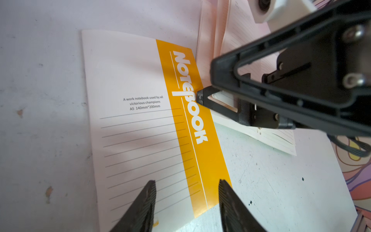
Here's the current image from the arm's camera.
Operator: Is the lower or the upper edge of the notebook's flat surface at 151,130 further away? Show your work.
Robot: Normal (right, down, forward): [0.51, -0.27, -0.82]
Result: The upper edge.
